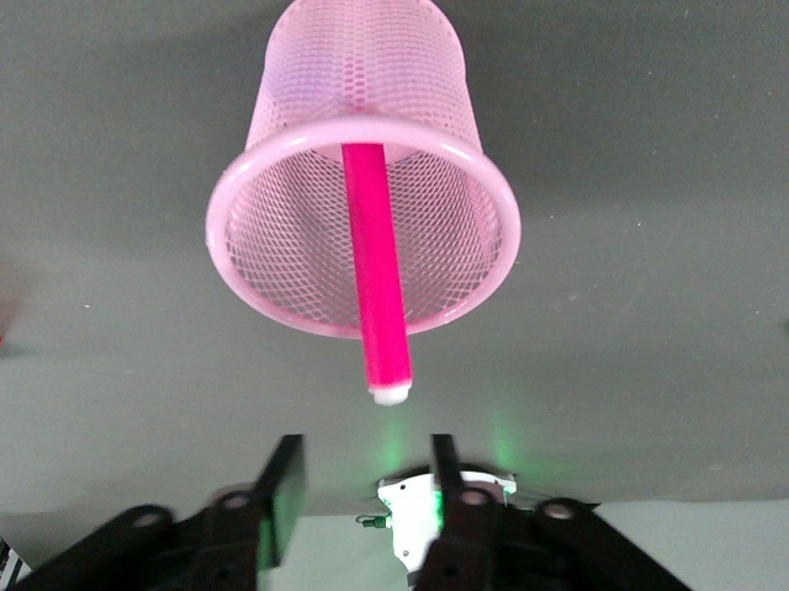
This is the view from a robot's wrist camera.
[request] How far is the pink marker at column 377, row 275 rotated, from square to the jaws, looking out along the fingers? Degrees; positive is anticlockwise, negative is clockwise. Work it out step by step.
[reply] Ends: upper column 360, row 142; lower column 393, row 405
Axis, lower to upper (right, down, forward): (-0.13, -0.99, 0.11)
Fingers: (0.01, -0.08, 1.00)
Result: 6
